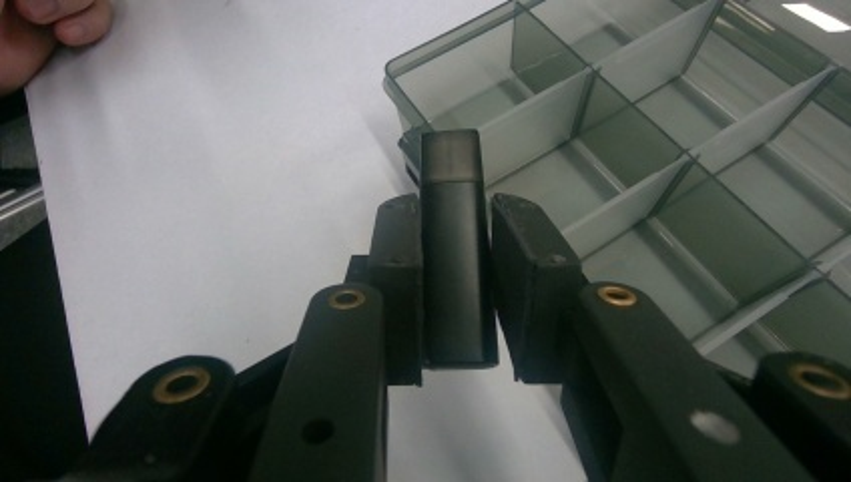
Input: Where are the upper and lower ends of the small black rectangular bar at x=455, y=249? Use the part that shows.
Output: x=447, y=132 and x=463, y=368
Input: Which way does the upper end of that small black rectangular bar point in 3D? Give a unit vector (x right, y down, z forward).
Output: x=-0.04, y=-0.94, z=0.33
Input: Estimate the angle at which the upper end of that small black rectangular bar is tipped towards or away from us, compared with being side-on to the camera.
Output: 19 degrees away
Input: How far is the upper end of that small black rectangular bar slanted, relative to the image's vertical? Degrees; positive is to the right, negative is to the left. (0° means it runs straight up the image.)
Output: -4
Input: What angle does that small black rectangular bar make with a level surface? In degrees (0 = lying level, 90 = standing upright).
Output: 5 degrees
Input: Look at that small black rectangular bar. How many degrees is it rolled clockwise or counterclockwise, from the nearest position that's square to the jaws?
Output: 3 degrees CCW
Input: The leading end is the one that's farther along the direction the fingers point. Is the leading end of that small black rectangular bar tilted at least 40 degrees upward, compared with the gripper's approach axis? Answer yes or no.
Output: yes
